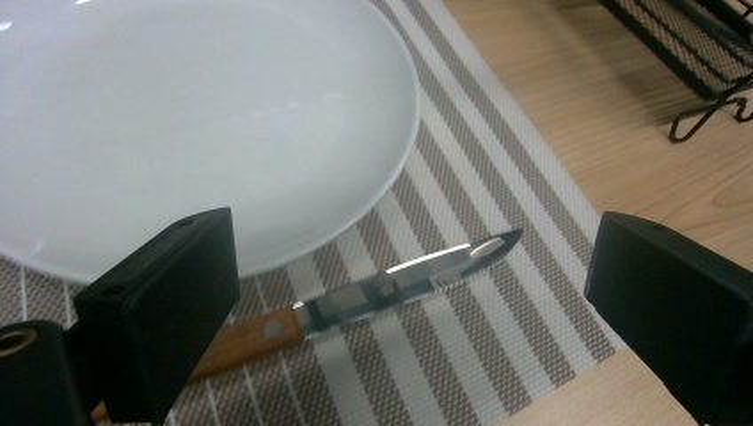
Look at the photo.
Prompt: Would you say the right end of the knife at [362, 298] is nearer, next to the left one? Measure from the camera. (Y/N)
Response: N

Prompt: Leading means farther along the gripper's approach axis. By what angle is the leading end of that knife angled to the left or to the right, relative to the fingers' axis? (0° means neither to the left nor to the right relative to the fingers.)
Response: to the right by 62°

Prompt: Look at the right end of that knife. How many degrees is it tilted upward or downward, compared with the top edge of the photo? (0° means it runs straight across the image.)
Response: upward by 21°

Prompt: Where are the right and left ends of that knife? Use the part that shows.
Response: [523, 236] and [184, 365]

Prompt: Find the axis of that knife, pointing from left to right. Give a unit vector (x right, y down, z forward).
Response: (0.88, -0.25, 0.40)

